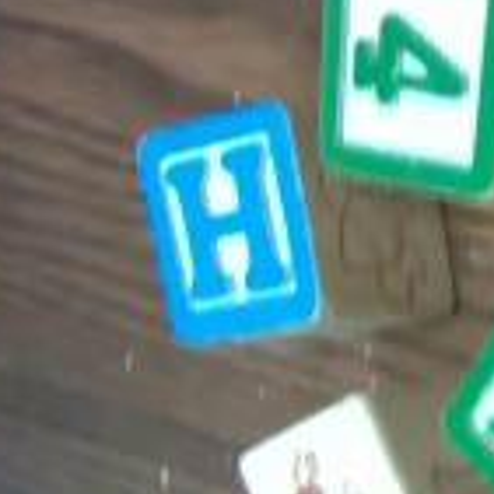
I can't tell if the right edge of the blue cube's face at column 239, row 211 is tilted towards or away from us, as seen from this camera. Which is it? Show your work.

Normal (right, down, forward): [-0.73, 0.01, -0.68]
Result: towards

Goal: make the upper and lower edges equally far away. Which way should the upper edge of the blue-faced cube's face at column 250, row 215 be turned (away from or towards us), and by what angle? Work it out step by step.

Normal (right, down, forward): [-0.73, 0.01, -0.69]
Result: turn it towards us by 1 deg

